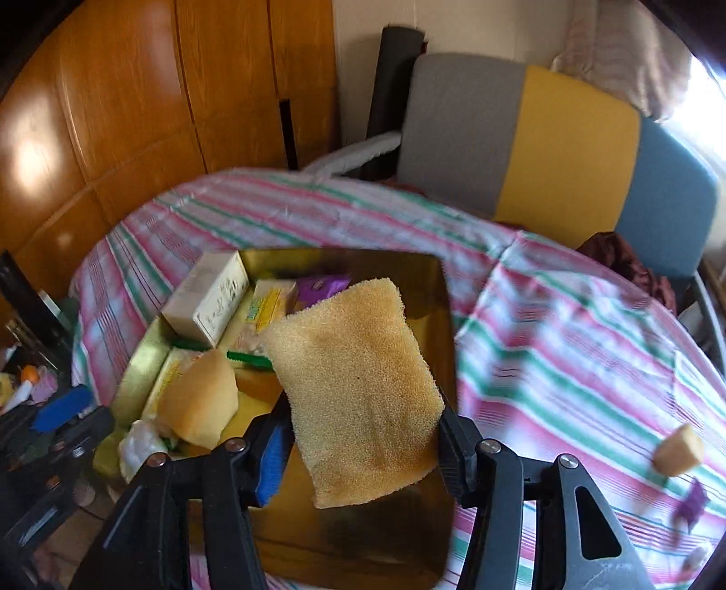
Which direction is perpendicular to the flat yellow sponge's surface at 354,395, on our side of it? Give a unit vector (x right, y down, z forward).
[0.04, -0.32, -0.95]
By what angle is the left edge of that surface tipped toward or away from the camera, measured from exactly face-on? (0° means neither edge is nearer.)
0°
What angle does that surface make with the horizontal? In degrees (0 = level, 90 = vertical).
25°
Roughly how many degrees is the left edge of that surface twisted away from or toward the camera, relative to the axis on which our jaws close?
Toward the camera by 2°
